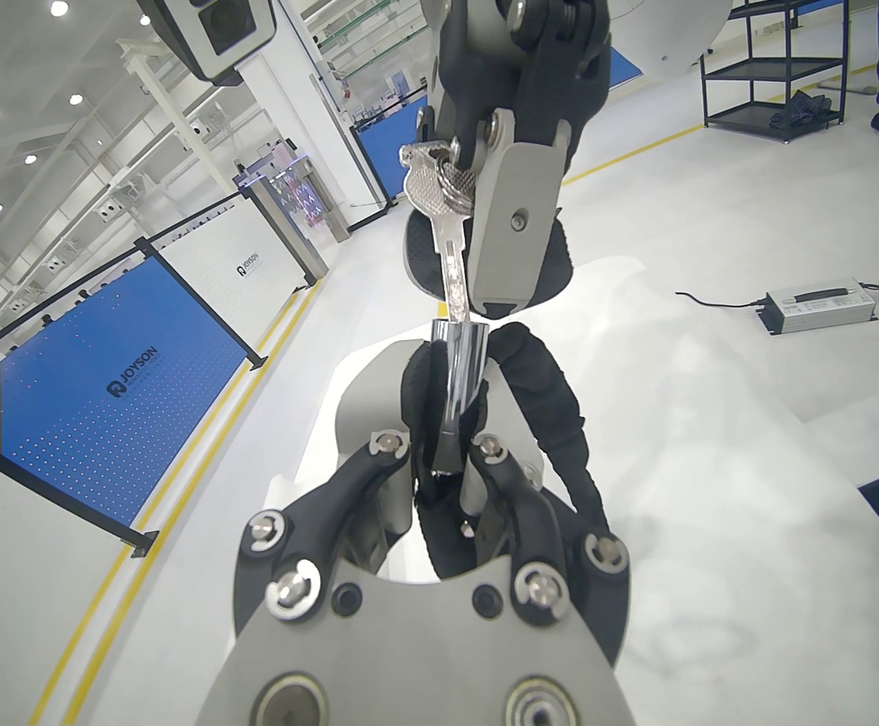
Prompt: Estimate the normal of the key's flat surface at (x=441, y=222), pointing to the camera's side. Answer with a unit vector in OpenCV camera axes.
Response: x=-0.15, y=0.13, z=-0.98

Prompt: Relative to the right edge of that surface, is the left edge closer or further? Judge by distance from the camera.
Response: further

